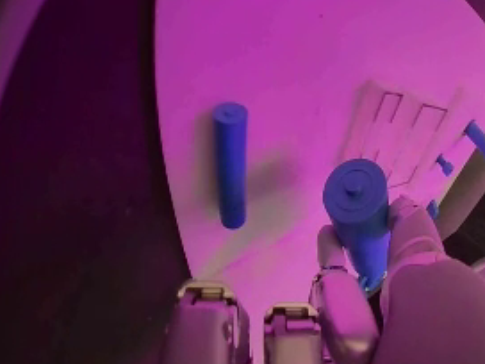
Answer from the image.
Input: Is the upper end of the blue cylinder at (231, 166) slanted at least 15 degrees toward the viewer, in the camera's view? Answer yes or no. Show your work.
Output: Ends: upper (230, 102); lower (235, 228)
Axis, lower to upper (right, down, forward): (-0.04, -0.79, -0.61)
Result: yes
